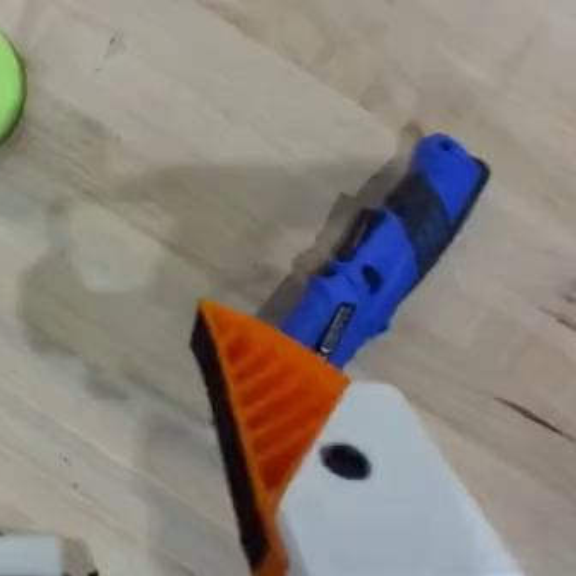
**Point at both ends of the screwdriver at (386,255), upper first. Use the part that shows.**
(474,149) and (309,349)

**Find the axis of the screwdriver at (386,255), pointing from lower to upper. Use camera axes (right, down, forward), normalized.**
(0.59, -0.80, 0.07)

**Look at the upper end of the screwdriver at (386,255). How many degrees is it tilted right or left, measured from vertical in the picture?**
right by 40 degrees

